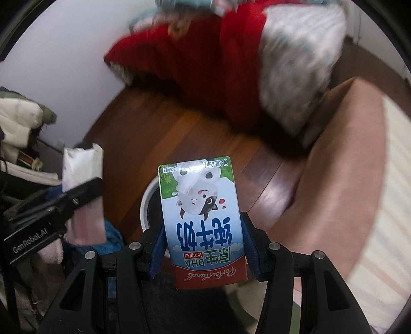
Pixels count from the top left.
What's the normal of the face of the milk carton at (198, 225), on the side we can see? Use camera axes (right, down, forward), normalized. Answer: (0.04, -0.23, -0.97)
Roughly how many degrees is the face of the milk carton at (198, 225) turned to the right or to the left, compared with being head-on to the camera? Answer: 0°
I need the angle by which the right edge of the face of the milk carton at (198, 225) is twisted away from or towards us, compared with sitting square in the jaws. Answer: Away by 2°
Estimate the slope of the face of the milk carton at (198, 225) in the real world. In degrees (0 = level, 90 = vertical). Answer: 22°
